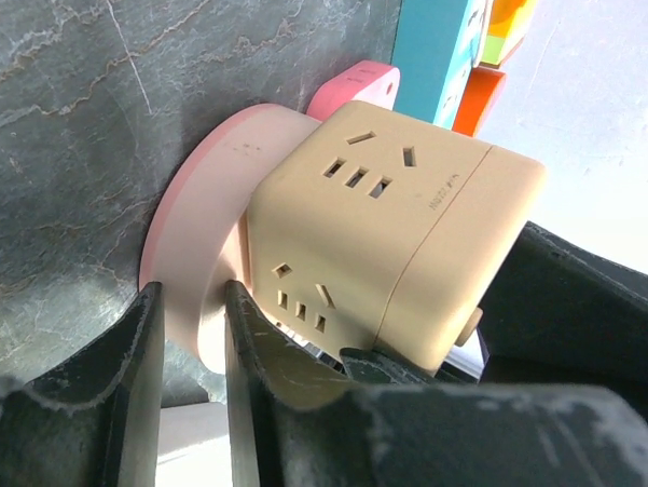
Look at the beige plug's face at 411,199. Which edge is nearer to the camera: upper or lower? lower
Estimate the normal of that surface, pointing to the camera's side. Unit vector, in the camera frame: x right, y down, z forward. [0.02, -0.57, -0.82]
